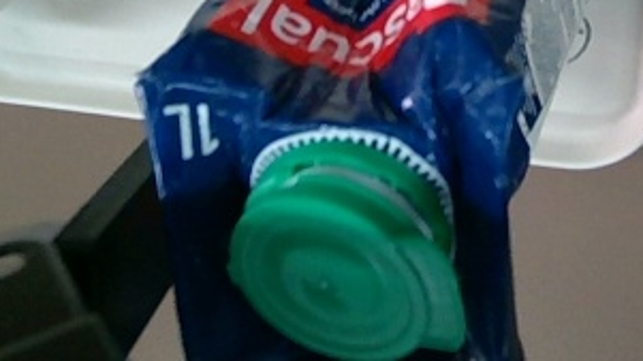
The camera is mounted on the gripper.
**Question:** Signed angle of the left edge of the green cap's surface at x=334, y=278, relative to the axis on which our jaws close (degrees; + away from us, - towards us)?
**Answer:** 10

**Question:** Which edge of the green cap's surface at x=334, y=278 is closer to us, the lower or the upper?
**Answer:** Upper.

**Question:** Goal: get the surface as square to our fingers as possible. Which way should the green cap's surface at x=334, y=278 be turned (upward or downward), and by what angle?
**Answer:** Turn it up by 16°.

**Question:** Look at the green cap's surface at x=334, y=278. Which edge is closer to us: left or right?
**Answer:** Right.

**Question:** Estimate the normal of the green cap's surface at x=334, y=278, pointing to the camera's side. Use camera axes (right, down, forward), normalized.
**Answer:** [-0.33, 0.68, -0.65]

